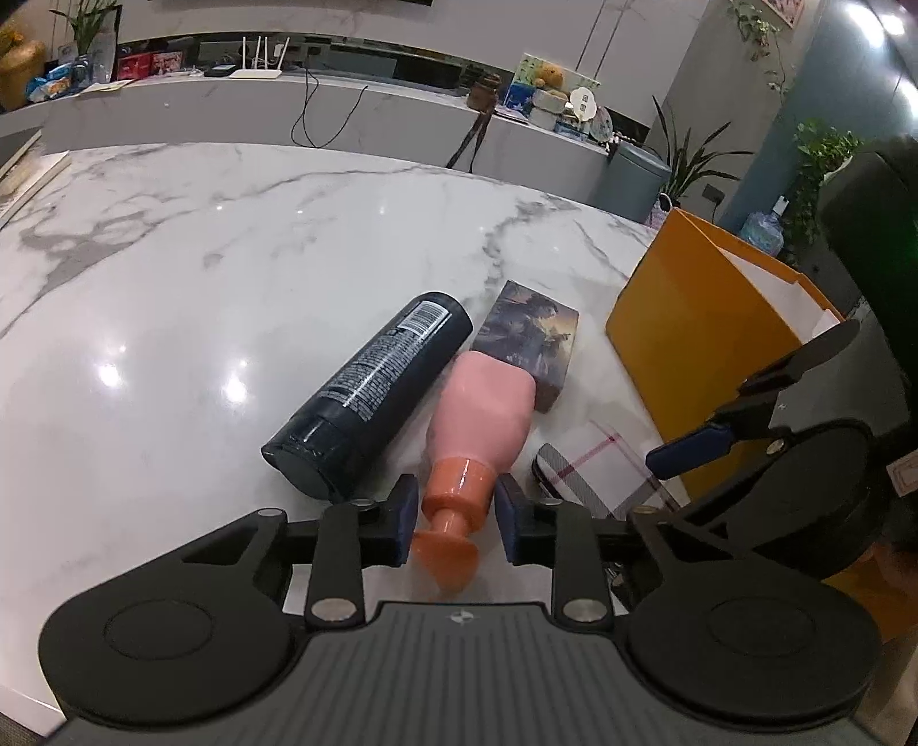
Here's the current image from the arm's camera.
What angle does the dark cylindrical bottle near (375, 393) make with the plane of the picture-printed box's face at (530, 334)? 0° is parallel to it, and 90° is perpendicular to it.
1 degree
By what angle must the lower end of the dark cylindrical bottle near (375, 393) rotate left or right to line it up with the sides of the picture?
turn it 39 degrees right
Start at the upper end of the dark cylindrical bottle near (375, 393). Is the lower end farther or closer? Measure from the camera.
closer
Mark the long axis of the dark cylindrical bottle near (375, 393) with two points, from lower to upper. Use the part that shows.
(299, 491) and (453, 297)
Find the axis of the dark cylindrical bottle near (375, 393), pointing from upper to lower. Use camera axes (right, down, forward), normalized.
x=-0.38, y=0.59, z=-0.71
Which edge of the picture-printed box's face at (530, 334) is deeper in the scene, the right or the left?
the right edge
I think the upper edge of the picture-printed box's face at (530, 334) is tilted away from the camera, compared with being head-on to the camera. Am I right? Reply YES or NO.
YES
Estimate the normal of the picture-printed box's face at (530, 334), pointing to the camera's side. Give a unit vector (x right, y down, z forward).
x=0.28, y=-0.68, z=-0.68
